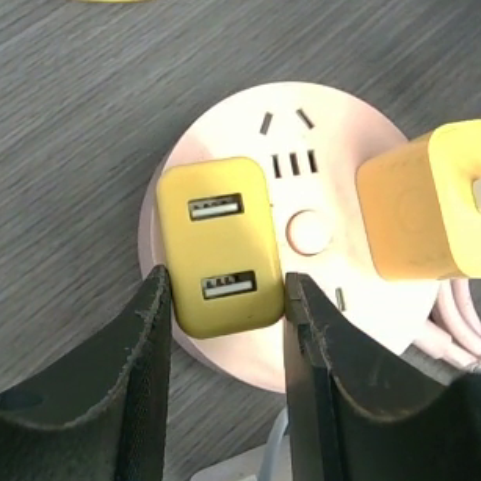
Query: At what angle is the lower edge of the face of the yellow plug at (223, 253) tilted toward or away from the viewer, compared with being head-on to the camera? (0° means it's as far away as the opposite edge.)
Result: 0 degrees.
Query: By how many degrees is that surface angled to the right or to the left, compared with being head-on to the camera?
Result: Right by 7 degrees.
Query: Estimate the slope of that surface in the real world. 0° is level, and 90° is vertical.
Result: 5 degrees.
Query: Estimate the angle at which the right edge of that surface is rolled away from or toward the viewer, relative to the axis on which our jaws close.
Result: Away by 8 degrees.
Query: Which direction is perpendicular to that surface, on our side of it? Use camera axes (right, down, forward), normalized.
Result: (0.14, -0.02, -0.99)
